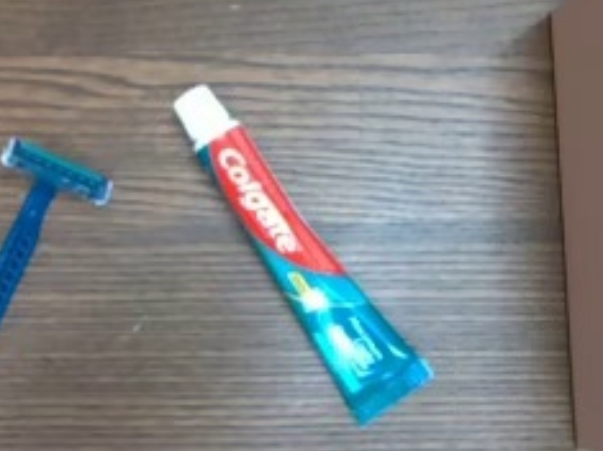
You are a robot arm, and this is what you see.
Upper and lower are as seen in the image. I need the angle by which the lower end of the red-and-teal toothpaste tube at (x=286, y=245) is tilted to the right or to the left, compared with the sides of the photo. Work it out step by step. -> Ends: lower (x=394, y=406); upper (x=185, y=93)
Result: 34 deg right
